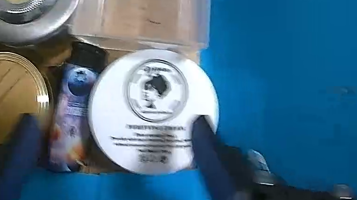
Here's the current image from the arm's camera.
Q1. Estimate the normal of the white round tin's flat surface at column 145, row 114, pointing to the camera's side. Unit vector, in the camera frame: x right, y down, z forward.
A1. x=0.14, y=-0.02, z=-0.99

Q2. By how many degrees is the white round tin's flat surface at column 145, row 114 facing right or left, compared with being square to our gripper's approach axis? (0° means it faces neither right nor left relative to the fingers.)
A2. 6° left.

